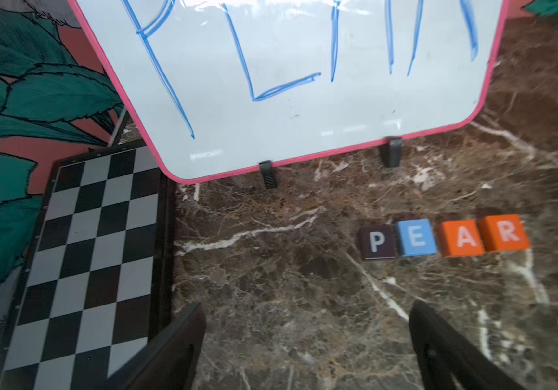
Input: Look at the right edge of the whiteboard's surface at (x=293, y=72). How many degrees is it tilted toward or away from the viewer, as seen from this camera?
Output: 3 degrees away from the viewer
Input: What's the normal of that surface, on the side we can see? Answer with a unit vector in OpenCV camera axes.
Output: (0.00, 0.54, -0.84)
